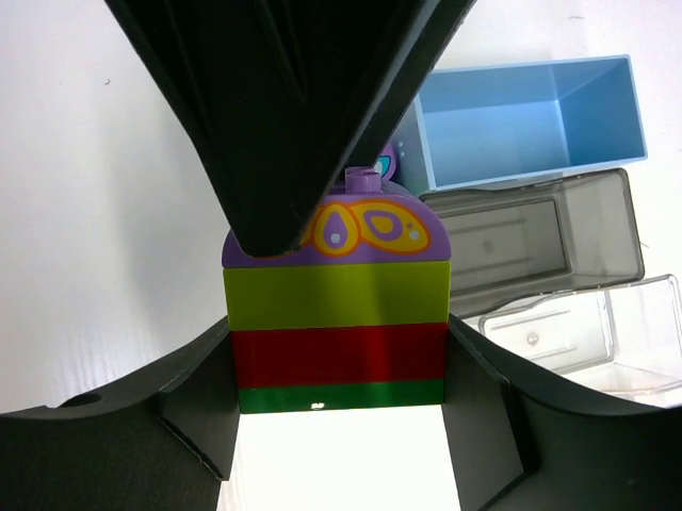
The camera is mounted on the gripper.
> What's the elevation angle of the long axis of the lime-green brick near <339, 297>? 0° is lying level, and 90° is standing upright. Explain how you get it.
Ends: right <451, 288>; left <225, 306>
Axis, left to right (right, down, forward): (1.00, -0.07, 0.03)
Up: (0.20, -0.05, -0.98)
Result: 10 degrees
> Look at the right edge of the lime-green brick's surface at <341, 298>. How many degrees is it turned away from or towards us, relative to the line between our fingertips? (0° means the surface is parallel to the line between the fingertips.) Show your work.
Normal (right, down, forward): (0.05, 0.30, -0.95)
Line between the fingertips: (1.00, -0.01, -0.01)
Result: 3 degrees away
